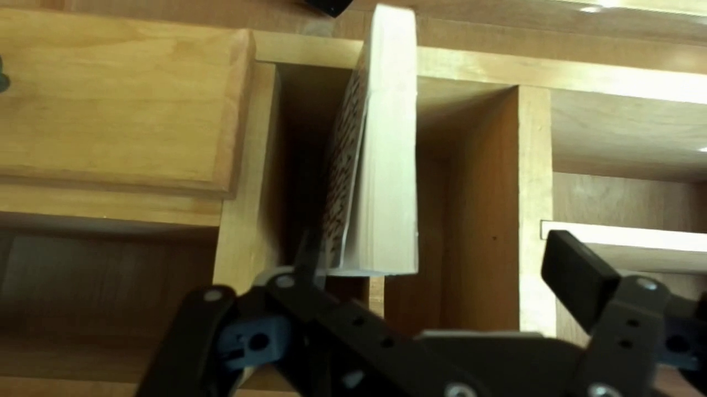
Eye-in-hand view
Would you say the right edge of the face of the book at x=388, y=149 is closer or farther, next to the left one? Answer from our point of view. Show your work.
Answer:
Normal (right, down, forward): (0.21, -0.23, -0.95)
Result: Farther.
